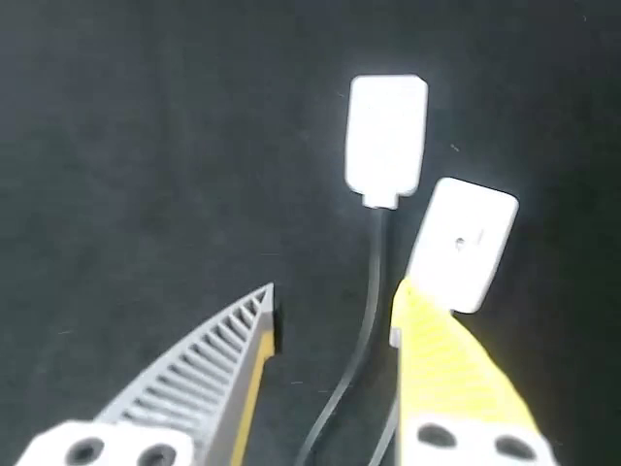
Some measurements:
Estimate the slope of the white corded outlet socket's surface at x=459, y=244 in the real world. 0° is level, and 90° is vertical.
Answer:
3°.
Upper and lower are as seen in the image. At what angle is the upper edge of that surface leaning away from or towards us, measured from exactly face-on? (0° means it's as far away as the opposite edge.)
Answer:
Away from us by 6°.
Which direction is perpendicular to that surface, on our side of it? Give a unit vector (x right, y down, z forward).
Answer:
x=-0.21, y=-0.14, z=-0.97
